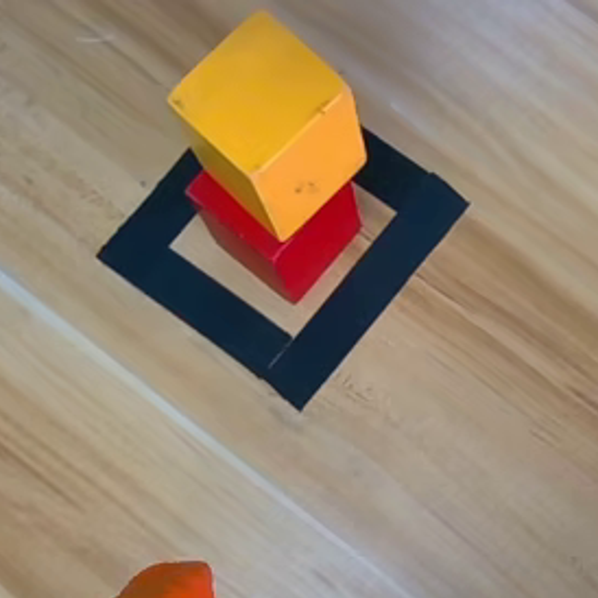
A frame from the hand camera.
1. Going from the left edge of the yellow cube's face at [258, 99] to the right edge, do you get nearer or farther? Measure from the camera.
Nearer.
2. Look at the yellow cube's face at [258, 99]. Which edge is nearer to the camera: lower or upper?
The lower edge.
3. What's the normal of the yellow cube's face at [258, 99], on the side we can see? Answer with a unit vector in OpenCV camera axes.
[-0.20, -0.38, -0.90]
